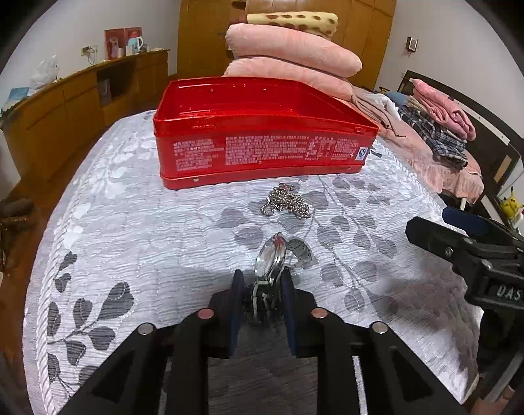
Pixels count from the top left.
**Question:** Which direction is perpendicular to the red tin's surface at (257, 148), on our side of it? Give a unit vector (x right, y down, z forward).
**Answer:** [0.31, 0.69, -0.65]

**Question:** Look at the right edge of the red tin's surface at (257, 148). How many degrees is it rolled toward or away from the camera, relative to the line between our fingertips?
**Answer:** 18 degrees away from the camera

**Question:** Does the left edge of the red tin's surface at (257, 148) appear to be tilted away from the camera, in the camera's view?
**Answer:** no

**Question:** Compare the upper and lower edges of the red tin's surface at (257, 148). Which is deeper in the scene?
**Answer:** the lower edge

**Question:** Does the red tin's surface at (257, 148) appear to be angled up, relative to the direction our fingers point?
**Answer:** no

